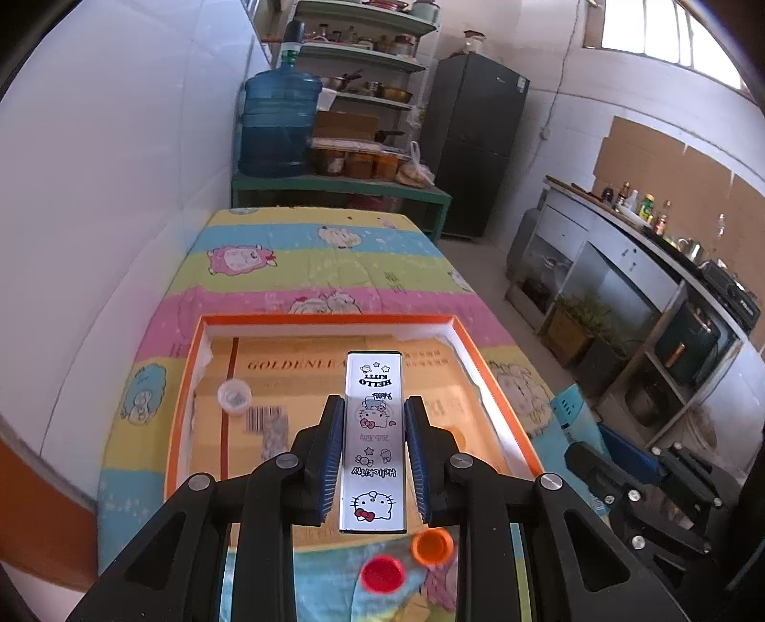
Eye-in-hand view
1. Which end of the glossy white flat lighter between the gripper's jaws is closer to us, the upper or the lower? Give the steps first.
Ends: upper <375, 350>; lower <372, 534>
Axis, lower to upper (right, down, forward): x=0.00, y=-0.78, z=0.62
Result: Lower.
